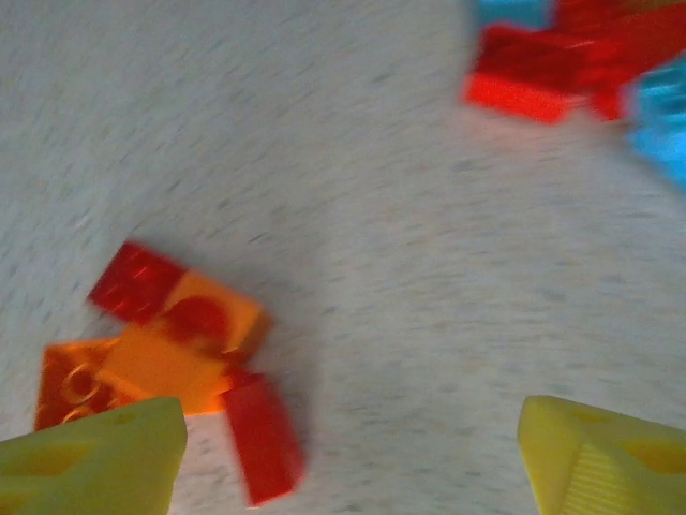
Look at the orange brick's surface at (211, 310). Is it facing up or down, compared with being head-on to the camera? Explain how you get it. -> Normal (right, down, forward): [-0.02, -0.32, -0.95]
Result: Up.
